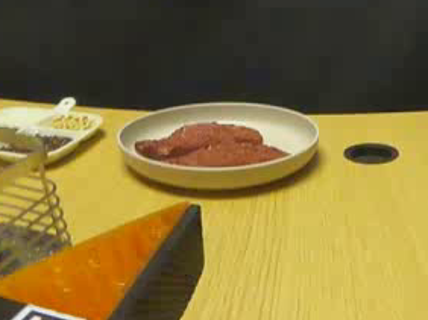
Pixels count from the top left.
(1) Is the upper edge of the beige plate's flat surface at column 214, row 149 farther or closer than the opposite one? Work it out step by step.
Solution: Normal (right, down, forward): (-0.09, -0.90, -0.42)
Result: Farther
